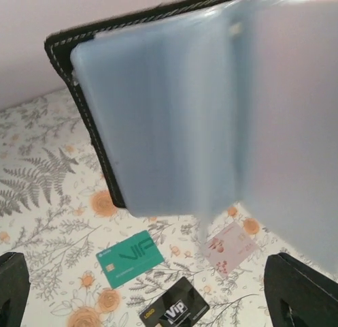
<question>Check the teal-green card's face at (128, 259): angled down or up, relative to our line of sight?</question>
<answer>Up</answer>
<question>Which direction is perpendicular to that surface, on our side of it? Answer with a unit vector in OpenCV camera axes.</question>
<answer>[0.24, -0.58, -0.78]</answer>
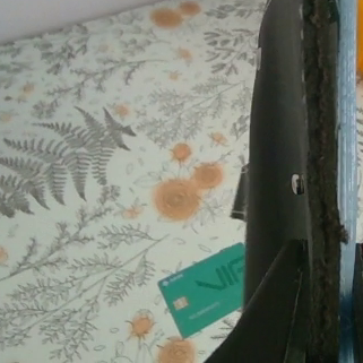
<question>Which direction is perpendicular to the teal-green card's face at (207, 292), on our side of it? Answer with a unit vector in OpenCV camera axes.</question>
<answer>[0.10, -0.51, -0.86]</answer>
